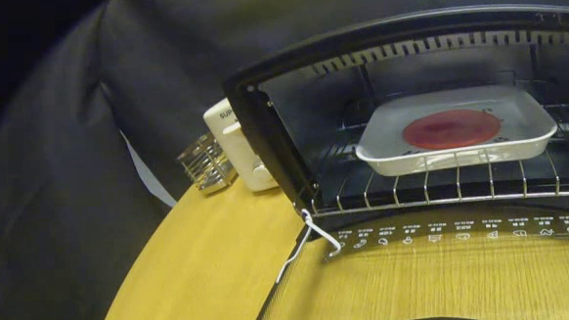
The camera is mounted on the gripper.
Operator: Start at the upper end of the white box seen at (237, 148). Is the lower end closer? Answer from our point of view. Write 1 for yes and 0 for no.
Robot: 0
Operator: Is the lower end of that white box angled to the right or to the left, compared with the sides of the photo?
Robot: right
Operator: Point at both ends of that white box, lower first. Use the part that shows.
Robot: (265, 192) and (212, 104)
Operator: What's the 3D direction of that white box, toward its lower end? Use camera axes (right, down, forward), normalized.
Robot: (0.44, 0.84, 0.32)
